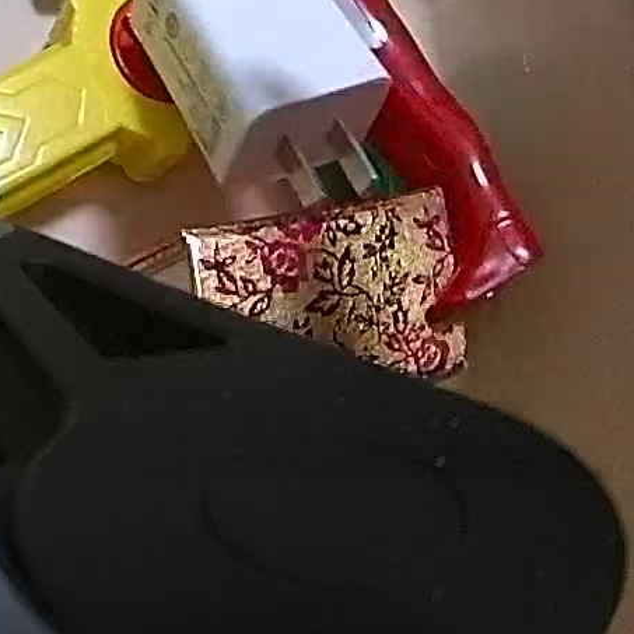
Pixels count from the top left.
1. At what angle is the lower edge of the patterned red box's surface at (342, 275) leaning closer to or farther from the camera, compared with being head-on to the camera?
Closer to the camera by 7°.
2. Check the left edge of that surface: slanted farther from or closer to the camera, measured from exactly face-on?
Closer to the camera.
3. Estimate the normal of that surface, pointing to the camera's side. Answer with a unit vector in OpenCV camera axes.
(0.43, -0.06, -0.90)
